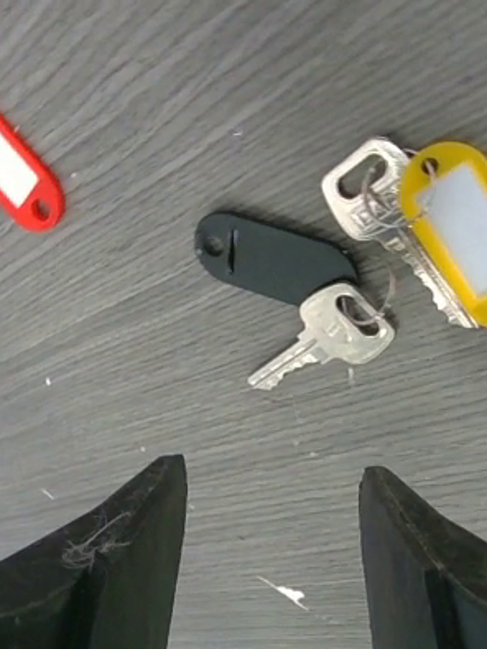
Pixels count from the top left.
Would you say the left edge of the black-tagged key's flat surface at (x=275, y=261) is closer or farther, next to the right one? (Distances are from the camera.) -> Farther
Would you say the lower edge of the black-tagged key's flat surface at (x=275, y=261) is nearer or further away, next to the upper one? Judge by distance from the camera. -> Further away
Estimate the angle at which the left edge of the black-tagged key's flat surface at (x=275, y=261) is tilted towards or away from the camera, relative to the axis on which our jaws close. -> Away from the camera by 24 deg
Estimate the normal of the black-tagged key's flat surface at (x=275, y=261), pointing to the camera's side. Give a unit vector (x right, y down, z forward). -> x=-0.44, y=0.48, z=-0.76
